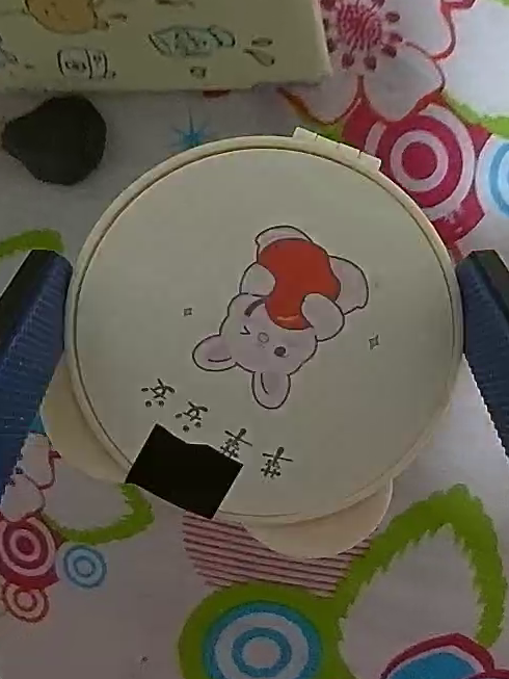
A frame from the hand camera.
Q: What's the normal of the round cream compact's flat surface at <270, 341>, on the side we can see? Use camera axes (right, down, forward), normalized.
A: [-0.03, 0.07, -1.00]
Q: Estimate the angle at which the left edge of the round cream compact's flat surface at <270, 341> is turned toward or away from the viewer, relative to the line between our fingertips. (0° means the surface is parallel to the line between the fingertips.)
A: 1° away from the viewer
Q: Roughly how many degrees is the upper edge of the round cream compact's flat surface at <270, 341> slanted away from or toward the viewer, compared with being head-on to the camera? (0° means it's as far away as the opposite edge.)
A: 4° toward the viewer
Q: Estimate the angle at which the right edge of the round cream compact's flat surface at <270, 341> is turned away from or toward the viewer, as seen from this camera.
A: 0°
